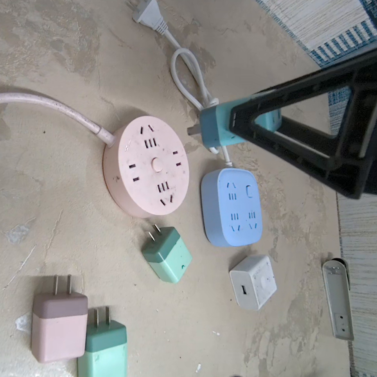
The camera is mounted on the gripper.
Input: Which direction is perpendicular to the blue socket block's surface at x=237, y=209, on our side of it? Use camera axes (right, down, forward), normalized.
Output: x=0.74, y=-0.17, z=-0.65
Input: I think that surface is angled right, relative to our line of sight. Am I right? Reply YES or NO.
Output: YES
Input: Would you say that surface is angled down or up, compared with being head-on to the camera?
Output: up
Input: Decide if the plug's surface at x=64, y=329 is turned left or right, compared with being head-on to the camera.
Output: right
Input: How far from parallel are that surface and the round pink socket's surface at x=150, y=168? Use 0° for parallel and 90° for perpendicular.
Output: 3°
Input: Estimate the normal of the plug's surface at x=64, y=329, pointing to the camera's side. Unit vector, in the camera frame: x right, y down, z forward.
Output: x=0.76, y=-0.13, z=-0.64
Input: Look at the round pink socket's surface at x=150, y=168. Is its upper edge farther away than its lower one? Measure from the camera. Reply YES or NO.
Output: YES
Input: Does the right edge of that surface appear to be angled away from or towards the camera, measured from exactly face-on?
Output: away
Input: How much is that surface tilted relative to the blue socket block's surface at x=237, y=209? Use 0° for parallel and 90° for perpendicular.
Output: 1°
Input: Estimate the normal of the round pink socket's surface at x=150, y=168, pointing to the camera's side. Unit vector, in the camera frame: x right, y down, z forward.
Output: x=0.75, y=-0.17, z=-0.64
